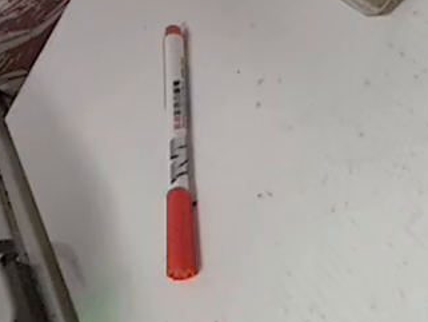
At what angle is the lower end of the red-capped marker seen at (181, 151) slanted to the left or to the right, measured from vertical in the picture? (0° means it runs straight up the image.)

2° right.

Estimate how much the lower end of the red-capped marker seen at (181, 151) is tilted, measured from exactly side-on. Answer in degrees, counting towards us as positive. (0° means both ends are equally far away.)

39

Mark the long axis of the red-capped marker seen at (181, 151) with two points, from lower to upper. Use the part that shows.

(185, 281) and (176, 25)

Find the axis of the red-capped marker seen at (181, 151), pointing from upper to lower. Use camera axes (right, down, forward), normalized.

[0.06, 0.79, -0.62]

